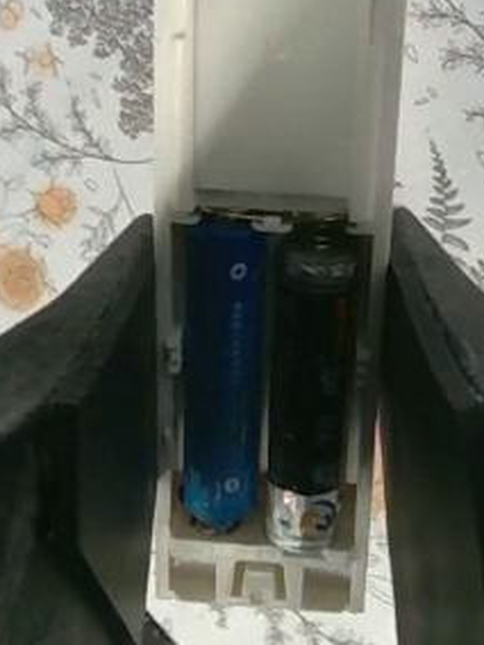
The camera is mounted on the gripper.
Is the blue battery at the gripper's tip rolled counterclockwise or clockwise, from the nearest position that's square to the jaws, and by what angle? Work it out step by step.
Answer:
Ends: upper (225, 221); lower (219, 532)
Axis, lower to upper (right, down, forward): [0.02, -0.90, -0.43]
Fingers: [0.02, -0.88, 0.47]
Result: 3 degrees clockwise
